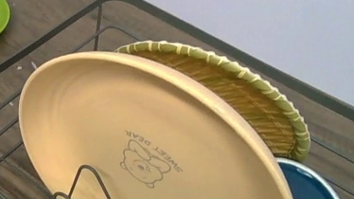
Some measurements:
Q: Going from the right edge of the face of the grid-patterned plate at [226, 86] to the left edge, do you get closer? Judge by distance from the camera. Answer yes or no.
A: No
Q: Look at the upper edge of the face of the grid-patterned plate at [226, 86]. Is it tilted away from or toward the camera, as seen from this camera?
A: Toward
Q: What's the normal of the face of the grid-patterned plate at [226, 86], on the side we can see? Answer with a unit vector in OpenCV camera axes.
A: [-0.41, 0.80, -0.44]
